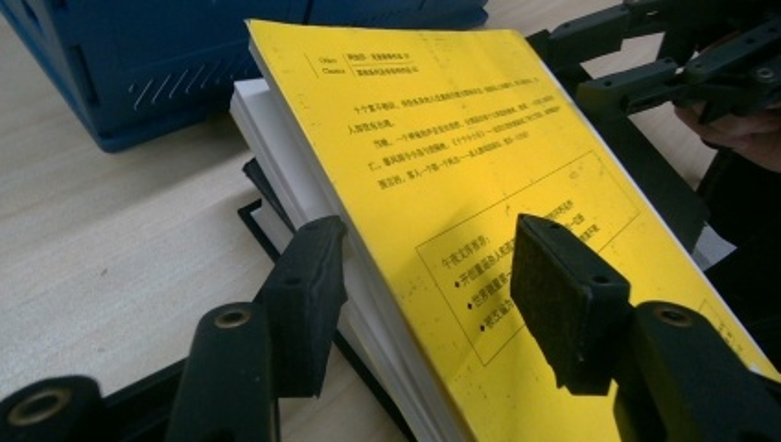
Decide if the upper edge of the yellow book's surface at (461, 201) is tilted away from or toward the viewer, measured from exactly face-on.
Away.
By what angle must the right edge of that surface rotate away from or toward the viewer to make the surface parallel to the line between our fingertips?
Turn it 26° toward the viewer.
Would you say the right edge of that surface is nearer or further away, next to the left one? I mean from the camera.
Further away.
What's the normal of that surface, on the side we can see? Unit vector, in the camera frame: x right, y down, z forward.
(0.44, -0.42, -0.79)
